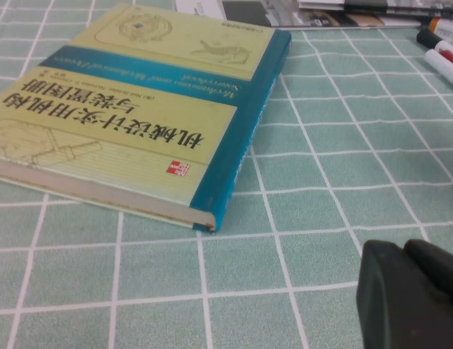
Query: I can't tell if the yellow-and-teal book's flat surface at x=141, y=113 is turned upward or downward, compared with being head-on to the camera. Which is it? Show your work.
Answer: Normal (right, down, forward): (0.06, -0.73, -0.69)
Result: Upward.
